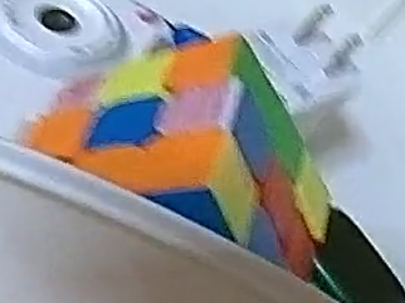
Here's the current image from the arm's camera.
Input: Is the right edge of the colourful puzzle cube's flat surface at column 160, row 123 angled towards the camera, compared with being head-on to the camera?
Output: yes
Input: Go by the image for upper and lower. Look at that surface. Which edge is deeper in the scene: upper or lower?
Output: the upper edge
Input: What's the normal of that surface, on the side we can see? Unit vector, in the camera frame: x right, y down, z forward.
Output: [-0.37, -0.74, -0.56]
